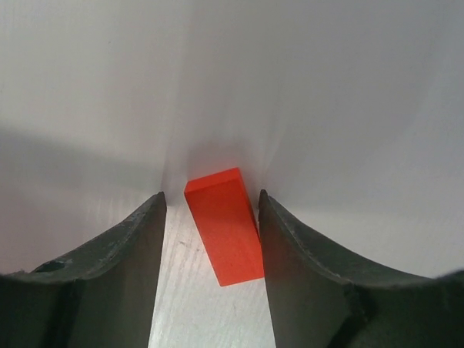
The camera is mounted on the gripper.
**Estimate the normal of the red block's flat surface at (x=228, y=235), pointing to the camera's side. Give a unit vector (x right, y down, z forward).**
x=-0.02, y=0.33, z=-0.94

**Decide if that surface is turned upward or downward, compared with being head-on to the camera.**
Down

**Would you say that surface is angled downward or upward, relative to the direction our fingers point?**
Up

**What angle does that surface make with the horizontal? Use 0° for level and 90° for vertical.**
2°

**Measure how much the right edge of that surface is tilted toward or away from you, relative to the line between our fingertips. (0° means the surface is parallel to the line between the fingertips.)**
Toward by 4°

